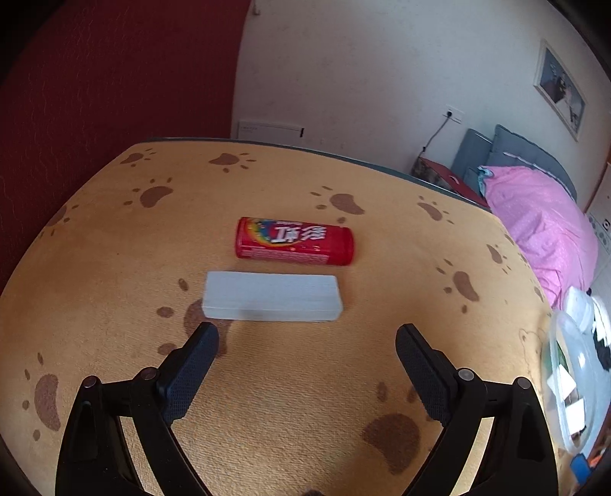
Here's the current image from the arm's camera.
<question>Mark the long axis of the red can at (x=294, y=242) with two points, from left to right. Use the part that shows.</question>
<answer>(x=236, y=235) and (x=353, y=249)</answer>
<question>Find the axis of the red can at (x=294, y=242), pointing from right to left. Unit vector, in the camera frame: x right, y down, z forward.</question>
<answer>(-0.97, -0.11, -0.19)</answer>
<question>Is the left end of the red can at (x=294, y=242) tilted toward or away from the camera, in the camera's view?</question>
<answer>toward</answer>
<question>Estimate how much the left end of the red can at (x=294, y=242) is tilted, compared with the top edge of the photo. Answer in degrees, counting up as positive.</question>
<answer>7</answer>
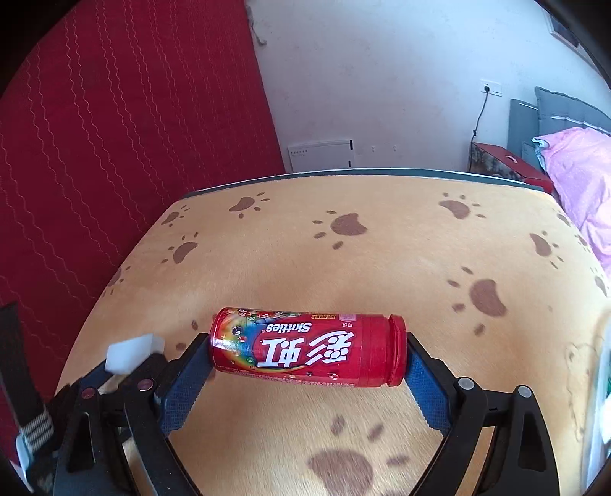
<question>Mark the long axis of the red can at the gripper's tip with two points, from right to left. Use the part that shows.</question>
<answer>(x=407, y=353) and (x=210, y=335)</answer>
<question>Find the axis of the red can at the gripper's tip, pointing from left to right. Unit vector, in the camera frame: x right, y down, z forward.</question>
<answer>(0.99, 0.04, -0.15)</answer>
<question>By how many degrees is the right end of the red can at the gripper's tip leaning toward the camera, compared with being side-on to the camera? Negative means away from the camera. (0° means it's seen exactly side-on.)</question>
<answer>8</answer>
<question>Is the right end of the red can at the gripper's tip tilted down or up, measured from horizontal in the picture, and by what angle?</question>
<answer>down by 5 degrees</answer>
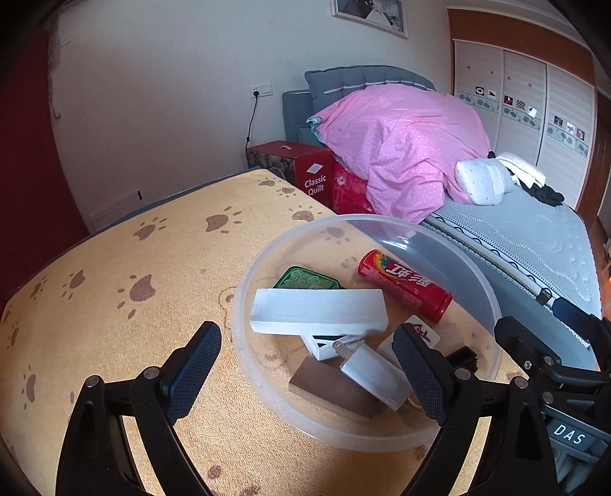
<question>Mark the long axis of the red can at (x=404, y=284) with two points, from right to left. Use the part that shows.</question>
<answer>(x=445, y=311) and (x=362, y=257)</answer>
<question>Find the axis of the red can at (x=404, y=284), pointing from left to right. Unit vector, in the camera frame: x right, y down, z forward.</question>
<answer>(0.66, 0.46, -0.59)</answer>
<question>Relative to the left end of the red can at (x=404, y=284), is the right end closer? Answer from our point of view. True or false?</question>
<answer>true</answer>
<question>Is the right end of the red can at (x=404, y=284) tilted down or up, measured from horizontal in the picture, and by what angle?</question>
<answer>down by 33 degrees</answer>
